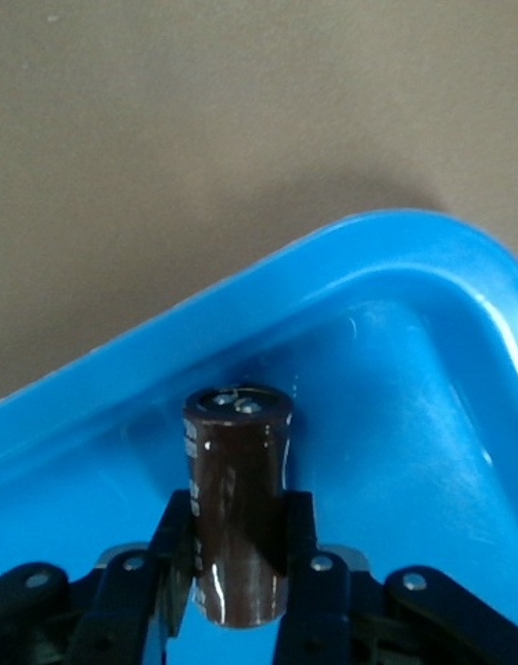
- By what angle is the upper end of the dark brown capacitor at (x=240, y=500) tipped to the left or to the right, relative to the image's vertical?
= to the left by 3°
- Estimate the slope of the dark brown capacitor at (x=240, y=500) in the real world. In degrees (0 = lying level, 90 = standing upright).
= 0°
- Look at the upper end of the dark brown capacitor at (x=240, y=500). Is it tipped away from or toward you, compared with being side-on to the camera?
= toward me
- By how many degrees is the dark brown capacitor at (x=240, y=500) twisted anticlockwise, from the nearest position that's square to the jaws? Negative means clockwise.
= 1
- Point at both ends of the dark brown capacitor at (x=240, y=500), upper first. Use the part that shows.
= (x=234, y=386) and (x=246, y=628)
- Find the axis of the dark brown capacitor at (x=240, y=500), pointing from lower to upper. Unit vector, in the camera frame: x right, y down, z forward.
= (-0.04, -0.98, -0.19)
